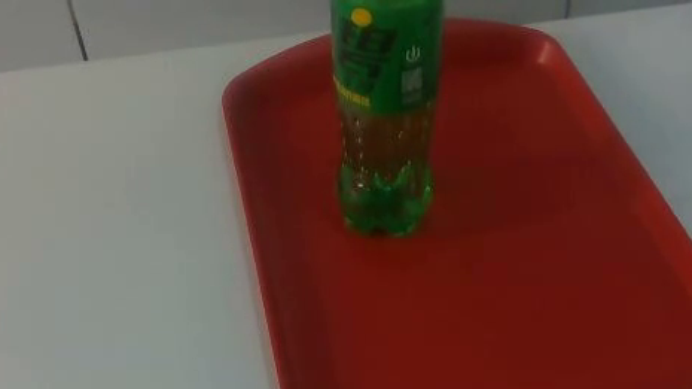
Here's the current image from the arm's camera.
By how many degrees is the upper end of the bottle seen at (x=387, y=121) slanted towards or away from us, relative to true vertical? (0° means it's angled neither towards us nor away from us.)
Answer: towards us by 6 degrees
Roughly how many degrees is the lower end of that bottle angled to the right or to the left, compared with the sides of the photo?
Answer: to the left by 1 degree
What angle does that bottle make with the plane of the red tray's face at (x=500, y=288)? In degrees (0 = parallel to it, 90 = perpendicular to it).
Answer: 84 degrees
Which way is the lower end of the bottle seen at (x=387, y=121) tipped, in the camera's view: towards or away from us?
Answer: away from us
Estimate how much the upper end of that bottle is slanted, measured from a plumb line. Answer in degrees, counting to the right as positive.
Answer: 0
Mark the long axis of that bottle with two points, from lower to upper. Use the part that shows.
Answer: (x=385, y=234) and (x=390, y=0)
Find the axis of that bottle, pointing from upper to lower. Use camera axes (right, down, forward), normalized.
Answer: x=0.02, y=0.70, z=0.71
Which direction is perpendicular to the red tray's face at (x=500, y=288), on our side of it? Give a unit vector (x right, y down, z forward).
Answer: x=-0.03, y=-0.77, z=-0.63
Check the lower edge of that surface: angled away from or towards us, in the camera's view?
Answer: towards us
